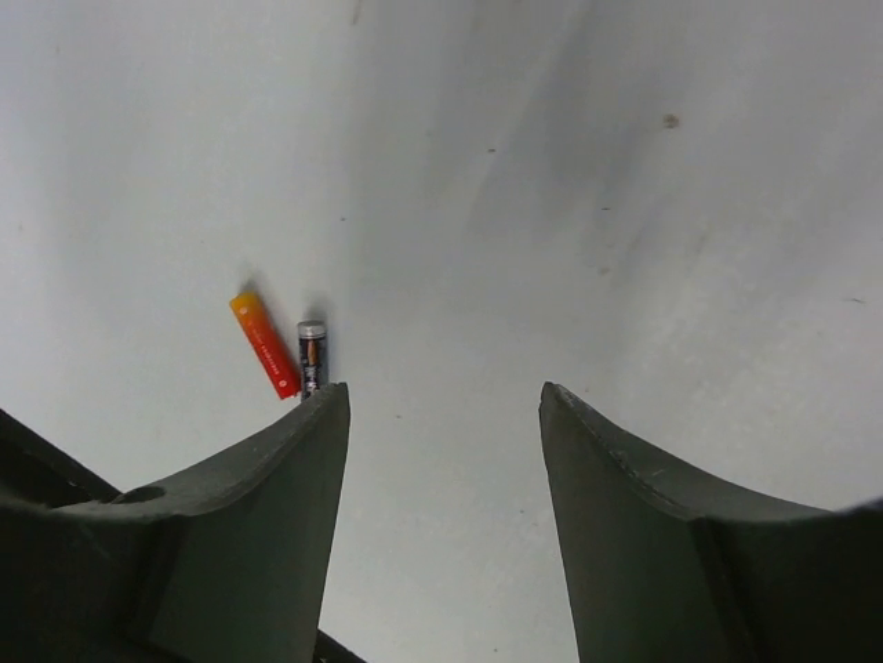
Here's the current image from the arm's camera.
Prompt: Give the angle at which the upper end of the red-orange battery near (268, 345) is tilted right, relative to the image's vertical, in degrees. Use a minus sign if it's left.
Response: -27

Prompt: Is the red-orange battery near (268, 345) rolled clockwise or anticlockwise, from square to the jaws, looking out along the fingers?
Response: Anticlockwise.

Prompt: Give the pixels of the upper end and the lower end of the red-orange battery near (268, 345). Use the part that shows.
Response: (242, 294) and (294, 395)

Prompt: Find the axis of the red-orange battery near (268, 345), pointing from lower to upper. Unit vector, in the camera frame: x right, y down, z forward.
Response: [-0.44, -0.90, -0.06]

